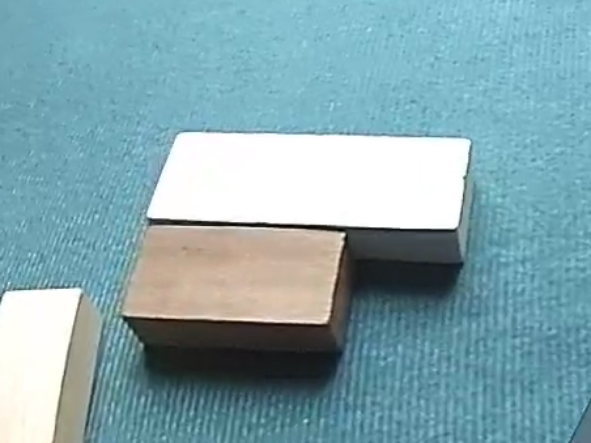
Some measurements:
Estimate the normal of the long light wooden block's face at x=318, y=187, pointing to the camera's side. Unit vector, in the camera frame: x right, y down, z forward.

[-0.27, -0.60, -0.75]

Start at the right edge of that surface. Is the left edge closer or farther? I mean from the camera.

Farther.

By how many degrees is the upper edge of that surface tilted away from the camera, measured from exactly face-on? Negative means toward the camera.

41

